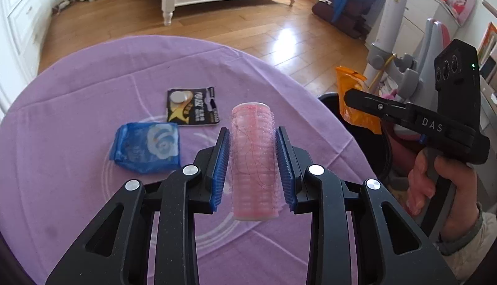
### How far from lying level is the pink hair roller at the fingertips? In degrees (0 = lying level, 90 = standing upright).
14°

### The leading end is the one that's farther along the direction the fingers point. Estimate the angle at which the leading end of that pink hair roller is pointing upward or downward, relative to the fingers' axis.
46° upward

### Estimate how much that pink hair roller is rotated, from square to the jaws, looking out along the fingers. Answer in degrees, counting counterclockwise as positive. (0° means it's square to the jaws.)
2

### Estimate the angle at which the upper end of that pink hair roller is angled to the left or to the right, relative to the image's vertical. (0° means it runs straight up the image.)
2° to the left

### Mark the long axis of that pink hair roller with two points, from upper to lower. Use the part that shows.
column 252, row 102 and column 256, row 221

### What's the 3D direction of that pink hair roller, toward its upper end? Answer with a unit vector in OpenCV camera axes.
(-0.03, -0.98, 0.22)

